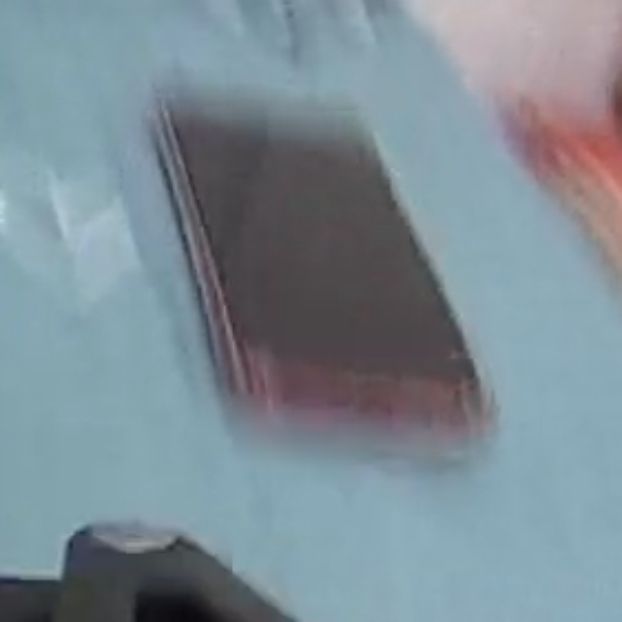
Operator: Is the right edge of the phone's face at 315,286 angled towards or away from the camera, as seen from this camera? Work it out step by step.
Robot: Normal (right, down, forward): (0.29, -0.83, -0.47)
Result: Away
